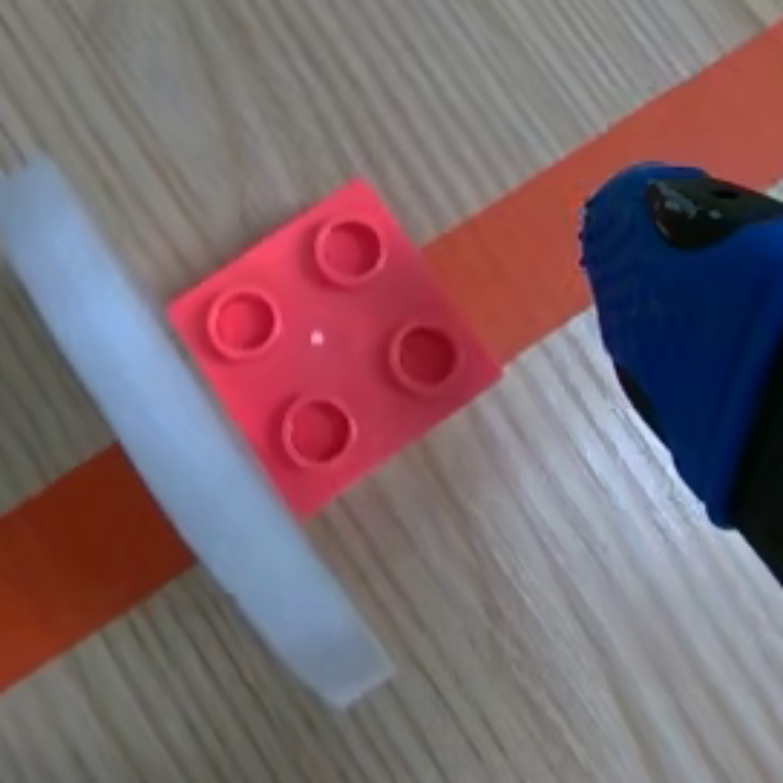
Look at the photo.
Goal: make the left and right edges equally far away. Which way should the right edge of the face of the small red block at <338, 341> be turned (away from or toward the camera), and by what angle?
Turn it toward the camera by 2°.

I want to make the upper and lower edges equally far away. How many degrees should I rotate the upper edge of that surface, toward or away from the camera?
Turn it toward the camera by 4°.

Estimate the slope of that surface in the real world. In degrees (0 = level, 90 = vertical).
2°.

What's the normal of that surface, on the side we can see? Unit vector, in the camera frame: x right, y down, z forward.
x=0.09, y=-0.03, z=-1.00

